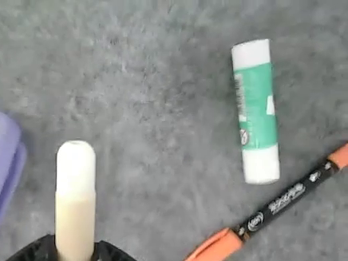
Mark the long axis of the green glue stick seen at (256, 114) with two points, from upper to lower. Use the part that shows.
(248, 41) and (264, 183)
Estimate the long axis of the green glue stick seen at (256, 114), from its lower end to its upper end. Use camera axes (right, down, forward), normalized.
x=-0.18, y=-0.98, z=-0.11
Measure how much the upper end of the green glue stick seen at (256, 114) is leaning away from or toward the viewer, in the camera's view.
toward the viewer by 6 degrees
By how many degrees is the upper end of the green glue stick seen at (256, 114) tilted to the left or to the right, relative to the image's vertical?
to the left by 6 degrees
